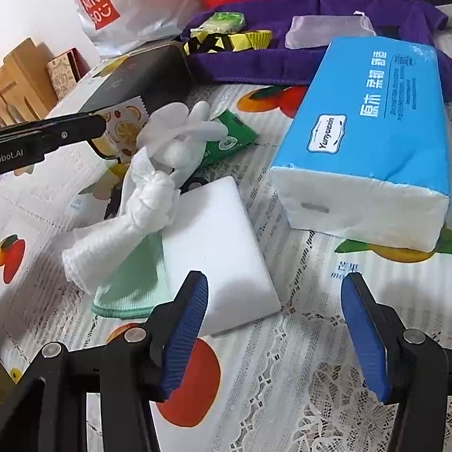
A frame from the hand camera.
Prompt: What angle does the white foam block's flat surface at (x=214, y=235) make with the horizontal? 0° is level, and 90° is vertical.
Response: 1 degree.

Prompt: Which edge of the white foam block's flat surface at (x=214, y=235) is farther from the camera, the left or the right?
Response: The left edge.

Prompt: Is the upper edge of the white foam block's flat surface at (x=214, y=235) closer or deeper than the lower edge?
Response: Deeper.

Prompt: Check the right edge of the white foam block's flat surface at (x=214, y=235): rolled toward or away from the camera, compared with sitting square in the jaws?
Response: Toward the camera.

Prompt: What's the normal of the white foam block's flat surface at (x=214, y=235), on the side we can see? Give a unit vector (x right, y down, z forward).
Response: (-0.31, -0.51, -0.80)

